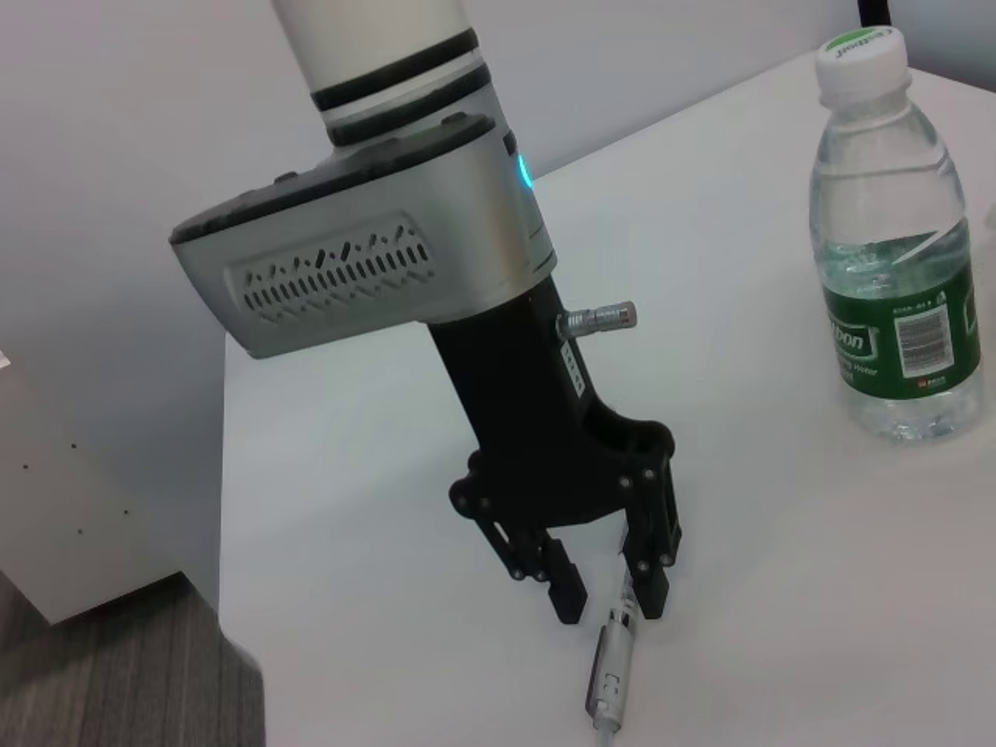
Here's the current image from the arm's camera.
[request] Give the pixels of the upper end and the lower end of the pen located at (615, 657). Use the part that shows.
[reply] (632, 573) and (597, 745)
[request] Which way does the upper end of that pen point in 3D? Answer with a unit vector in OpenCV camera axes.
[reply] x=0.27, y=-0.62, z=0.74
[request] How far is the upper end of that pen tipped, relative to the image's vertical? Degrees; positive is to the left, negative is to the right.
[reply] -12
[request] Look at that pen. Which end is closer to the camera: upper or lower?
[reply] Lower.
